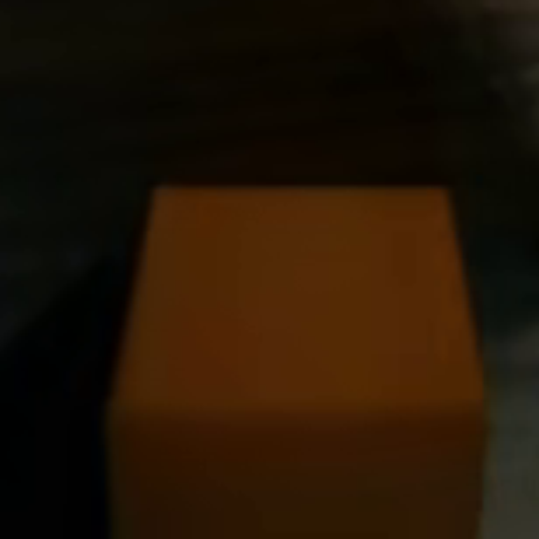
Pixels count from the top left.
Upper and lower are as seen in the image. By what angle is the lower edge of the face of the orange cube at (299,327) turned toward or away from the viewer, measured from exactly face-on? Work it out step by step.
Normal (right, down, forward): x=-0.01, y=-0.74, z=-0.67
Result: Toward by 45 degrees.
